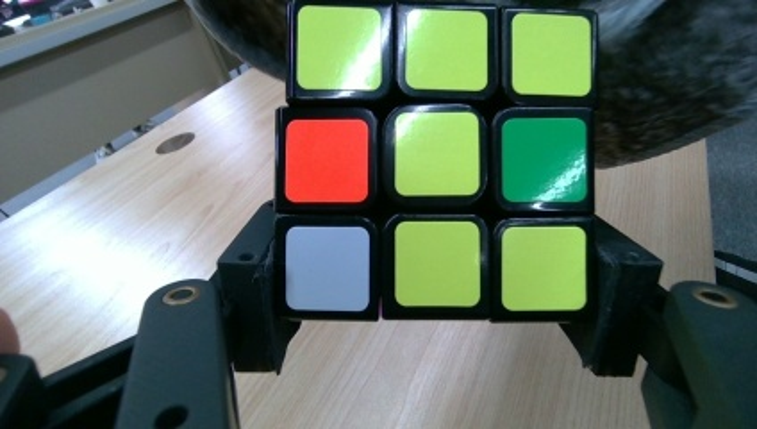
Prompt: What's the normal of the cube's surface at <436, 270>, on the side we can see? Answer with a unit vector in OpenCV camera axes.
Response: x=-0.04, y=0.01, z=-1.00

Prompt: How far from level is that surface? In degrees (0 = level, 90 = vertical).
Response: 52°.

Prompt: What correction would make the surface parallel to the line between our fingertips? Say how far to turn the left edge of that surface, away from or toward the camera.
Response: Turn it toward the camera by 2°.

